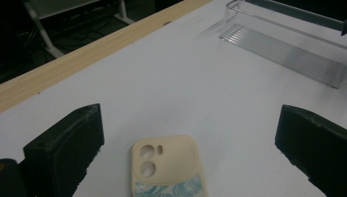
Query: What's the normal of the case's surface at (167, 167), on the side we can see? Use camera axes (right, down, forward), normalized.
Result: (0.07, -0.64, -0.76)
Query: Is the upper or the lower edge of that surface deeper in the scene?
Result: upper
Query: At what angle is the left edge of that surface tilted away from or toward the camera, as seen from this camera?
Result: 2° toward
